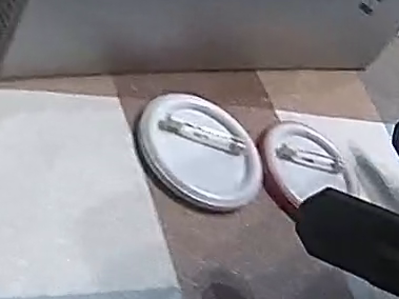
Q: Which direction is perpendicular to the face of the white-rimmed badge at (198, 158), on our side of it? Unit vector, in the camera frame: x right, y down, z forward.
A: (0.50, -0.58, -0.64)
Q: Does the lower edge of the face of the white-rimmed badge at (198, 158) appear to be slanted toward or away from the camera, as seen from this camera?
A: toward
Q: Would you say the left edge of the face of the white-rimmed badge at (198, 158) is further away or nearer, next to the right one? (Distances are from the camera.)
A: nearer
